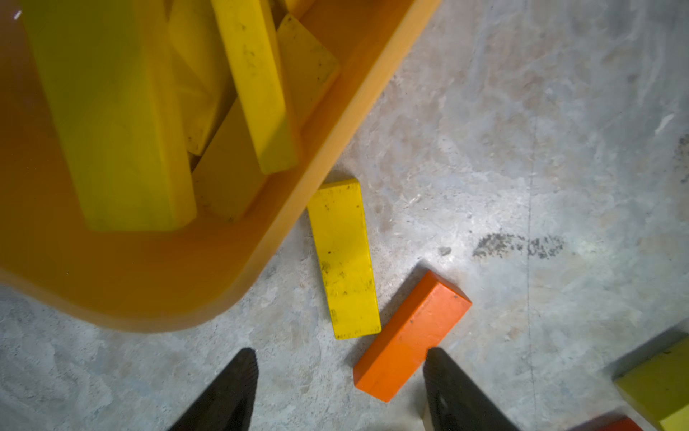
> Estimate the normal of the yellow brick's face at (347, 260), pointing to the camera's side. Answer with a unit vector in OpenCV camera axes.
(0.03, 0.28, -0.96)
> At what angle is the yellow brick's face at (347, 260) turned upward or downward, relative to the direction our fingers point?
10° up
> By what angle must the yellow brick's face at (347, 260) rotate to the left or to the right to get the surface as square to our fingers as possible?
Turn it 1° left
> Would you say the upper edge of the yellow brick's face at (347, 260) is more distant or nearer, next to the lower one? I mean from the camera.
Nearer
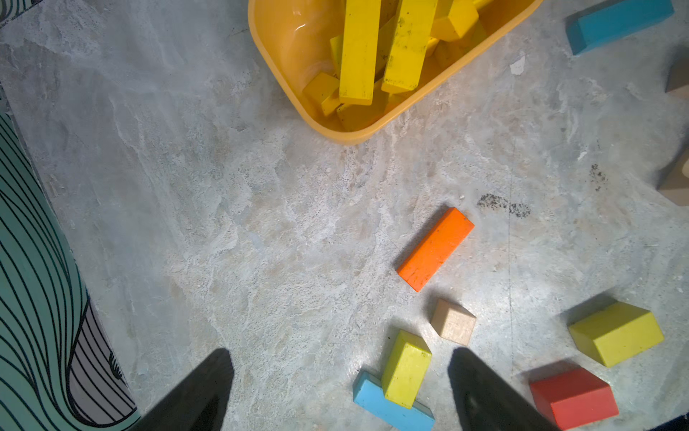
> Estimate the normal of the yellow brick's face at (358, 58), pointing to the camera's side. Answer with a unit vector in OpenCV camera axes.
(-0.01, 0.04, -1.00)
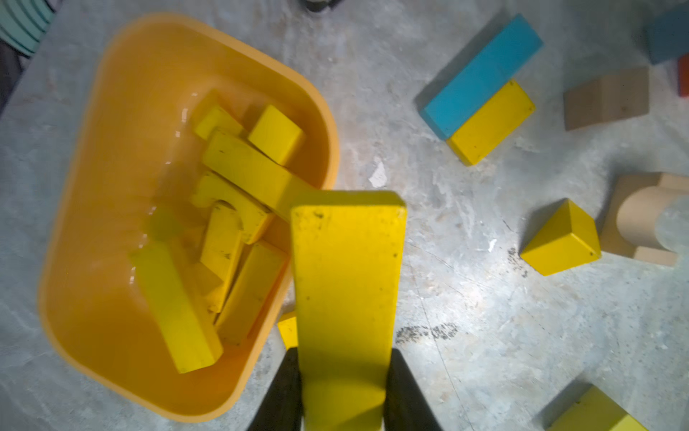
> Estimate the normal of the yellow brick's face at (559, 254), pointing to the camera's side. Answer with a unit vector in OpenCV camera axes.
(-0.42, 0.62, -0.67)
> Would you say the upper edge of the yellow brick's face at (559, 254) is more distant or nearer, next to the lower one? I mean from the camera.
Nearer
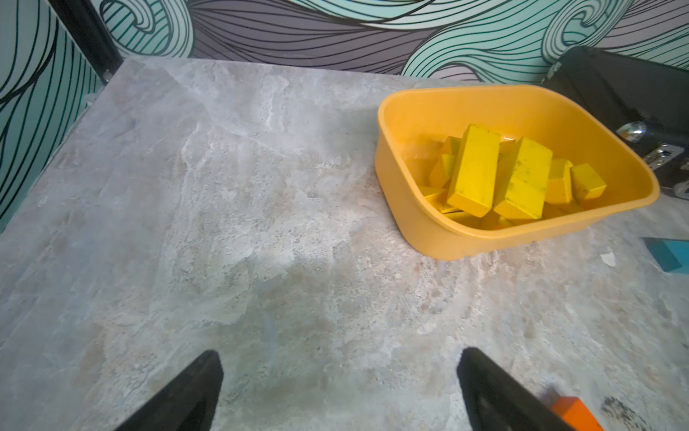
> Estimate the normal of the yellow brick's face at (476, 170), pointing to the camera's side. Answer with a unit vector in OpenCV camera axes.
(0.14, -0.53, -0.84)
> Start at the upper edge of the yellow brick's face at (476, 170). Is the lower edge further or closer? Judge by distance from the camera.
Closer
